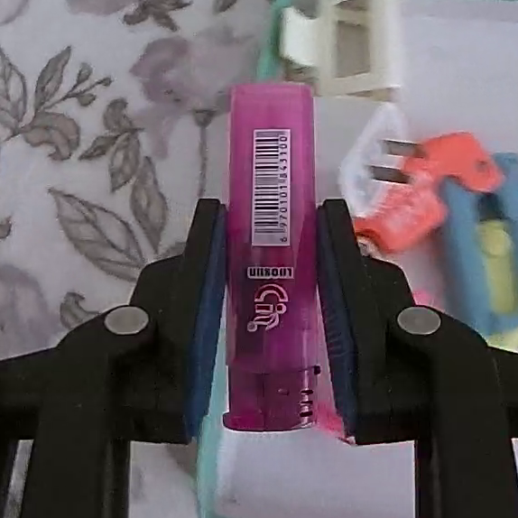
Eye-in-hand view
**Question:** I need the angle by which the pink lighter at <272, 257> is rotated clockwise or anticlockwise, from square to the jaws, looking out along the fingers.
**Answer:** 0 degrees

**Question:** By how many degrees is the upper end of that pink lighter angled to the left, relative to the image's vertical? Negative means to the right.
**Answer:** 0

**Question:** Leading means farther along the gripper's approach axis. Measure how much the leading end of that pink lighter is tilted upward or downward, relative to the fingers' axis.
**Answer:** 54 degrees upward

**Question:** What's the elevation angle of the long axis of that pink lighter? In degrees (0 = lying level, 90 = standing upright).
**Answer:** 5 degrees

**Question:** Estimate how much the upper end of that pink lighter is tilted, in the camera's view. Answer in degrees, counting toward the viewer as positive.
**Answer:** -2

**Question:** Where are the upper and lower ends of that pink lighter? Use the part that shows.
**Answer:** <272, 82> and <273, 431>

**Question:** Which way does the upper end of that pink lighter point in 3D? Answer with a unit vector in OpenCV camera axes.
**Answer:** x=0.00, y=-1.00, z=0.03

